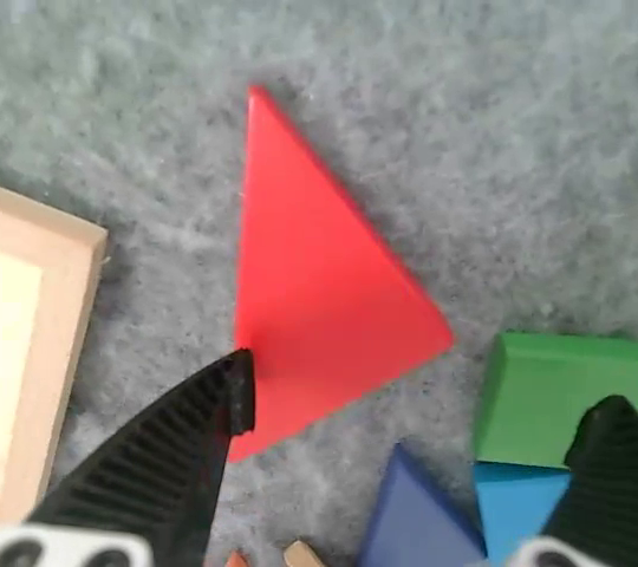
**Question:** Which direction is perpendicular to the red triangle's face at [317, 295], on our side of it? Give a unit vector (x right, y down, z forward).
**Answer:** [-0.08, 0.49, -0.87]

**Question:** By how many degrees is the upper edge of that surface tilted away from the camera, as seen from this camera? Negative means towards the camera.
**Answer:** -31

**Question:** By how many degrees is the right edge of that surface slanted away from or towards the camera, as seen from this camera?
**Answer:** Towards the camera by 5°

